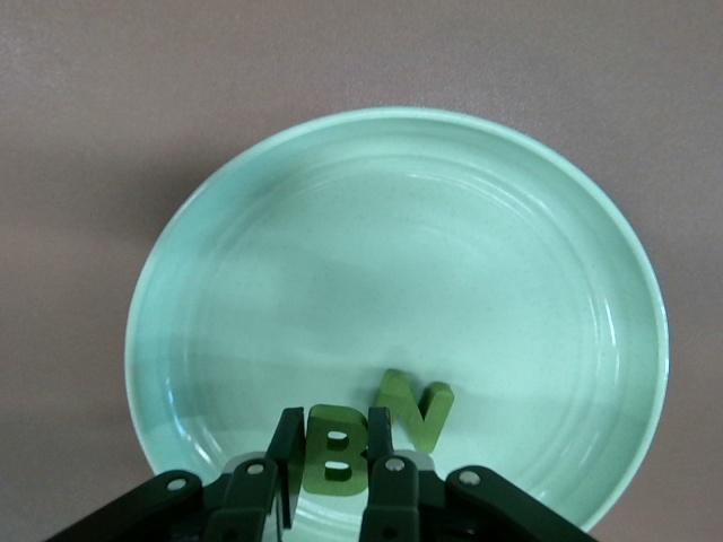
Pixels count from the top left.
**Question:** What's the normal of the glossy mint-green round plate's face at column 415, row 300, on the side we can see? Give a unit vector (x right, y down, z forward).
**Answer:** [-0.03, 0.23, -0.97]

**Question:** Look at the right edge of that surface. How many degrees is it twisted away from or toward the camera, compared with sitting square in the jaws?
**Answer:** 2 deg toward the camera.

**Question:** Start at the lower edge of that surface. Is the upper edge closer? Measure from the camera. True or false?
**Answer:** True.

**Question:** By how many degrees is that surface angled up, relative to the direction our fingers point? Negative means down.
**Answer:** -7

